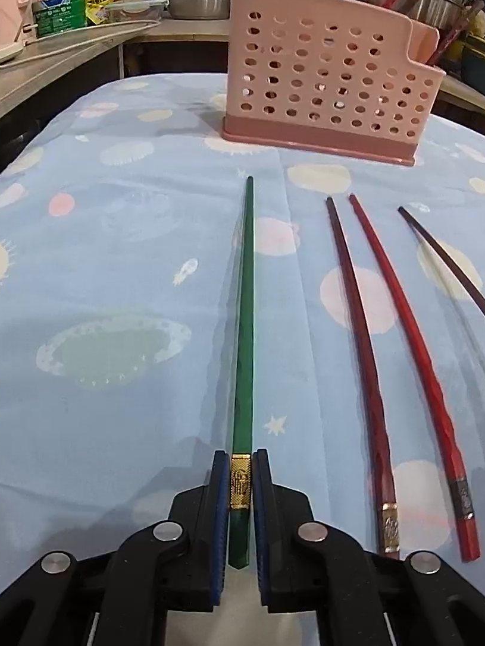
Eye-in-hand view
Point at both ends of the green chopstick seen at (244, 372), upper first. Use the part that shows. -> (249, 176) and (238, 568)
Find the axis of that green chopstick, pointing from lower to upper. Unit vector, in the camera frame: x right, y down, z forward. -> x=0.03, y=-0.75, z=0.66
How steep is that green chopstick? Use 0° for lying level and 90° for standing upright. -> 5 degrees.
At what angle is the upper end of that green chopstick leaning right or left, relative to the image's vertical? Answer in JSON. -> {"direction": "right", "degrees": 2}
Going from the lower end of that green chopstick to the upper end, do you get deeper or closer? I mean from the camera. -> Deeper.
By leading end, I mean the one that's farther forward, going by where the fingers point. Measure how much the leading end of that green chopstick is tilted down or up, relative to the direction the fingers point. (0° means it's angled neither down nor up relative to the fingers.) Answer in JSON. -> {"direction": "up", "degrees": 40}
